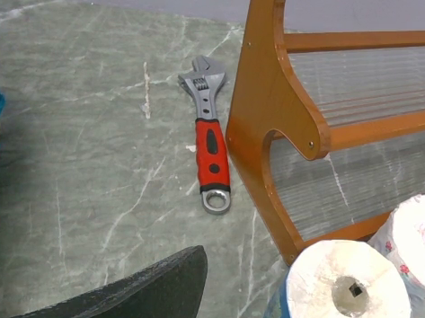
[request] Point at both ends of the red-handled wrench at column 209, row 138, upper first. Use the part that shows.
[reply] column 198, row 56 and column 219, row 214
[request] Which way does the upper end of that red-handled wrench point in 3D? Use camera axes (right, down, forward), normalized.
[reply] (-0.09, -0.78, 0.63)
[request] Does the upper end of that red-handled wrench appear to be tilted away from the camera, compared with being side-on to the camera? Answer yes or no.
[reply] Yes.
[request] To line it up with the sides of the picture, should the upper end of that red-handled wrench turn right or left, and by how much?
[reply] Turn it 8° right.
